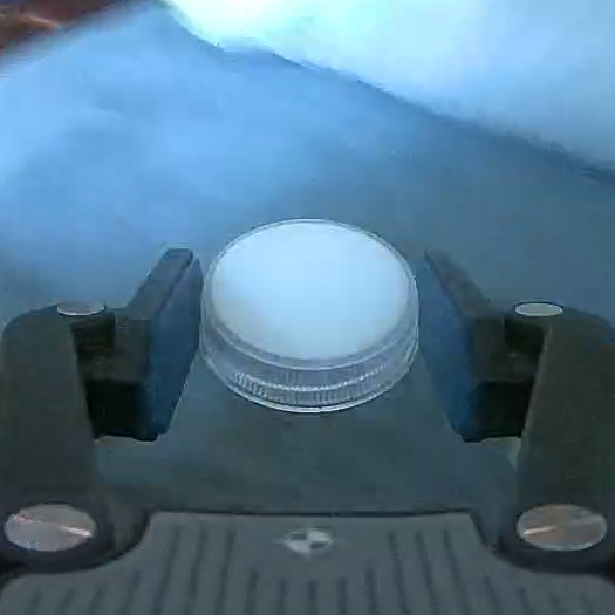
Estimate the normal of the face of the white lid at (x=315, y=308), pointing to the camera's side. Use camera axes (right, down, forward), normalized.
(-0.08, -0.55, -0.83)

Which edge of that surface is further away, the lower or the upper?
the upper edge

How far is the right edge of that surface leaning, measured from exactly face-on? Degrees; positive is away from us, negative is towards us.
-5

